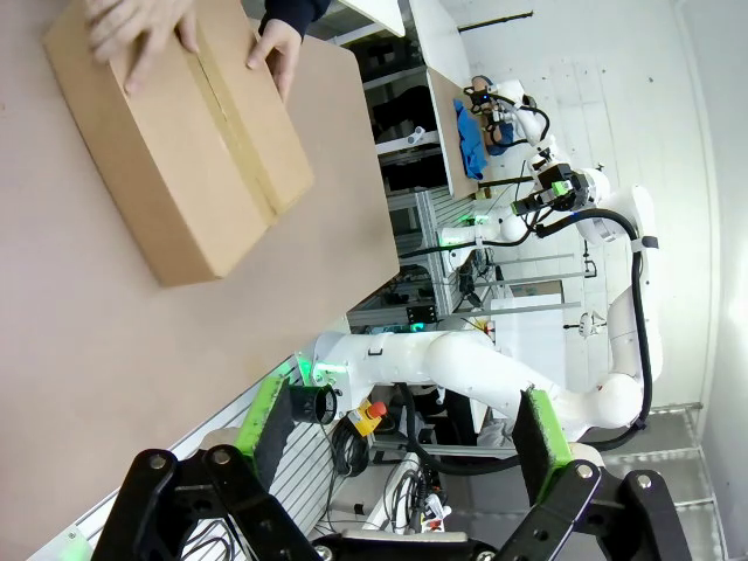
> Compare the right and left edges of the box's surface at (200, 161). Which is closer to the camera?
the left edge
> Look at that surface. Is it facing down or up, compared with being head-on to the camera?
up
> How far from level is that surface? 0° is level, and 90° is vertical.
1°
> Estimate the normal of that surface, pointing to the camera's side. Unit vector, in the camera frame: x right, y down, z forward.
(0.88, -0.07, -0.46)
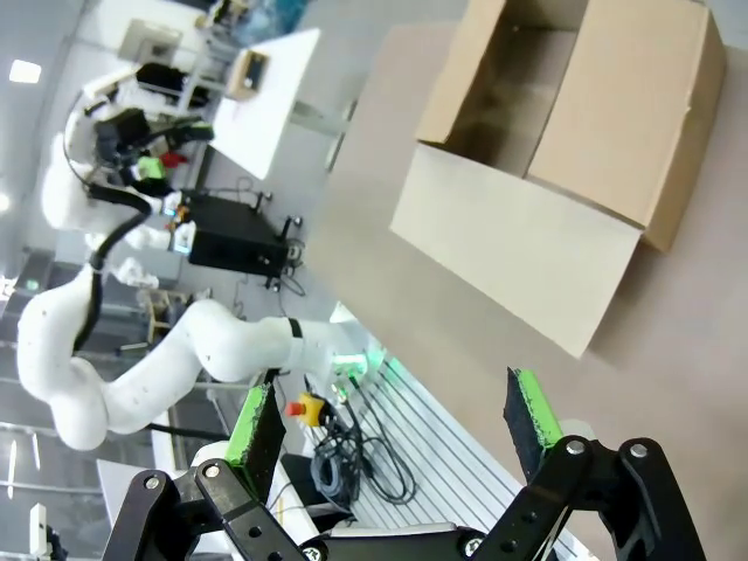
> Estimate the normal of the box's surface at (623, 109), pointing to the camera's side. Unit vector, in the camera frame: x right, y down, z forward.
(-0.65, -0.01, -0.76)
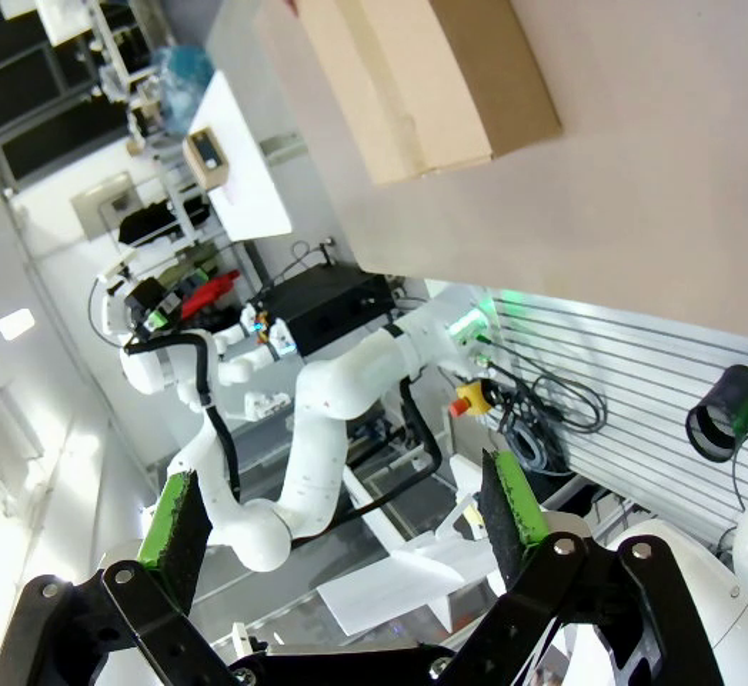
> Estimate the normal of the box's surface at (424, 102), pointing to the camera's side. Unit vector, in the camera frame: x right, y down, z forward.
(-0.82, 0.47, -0.32)
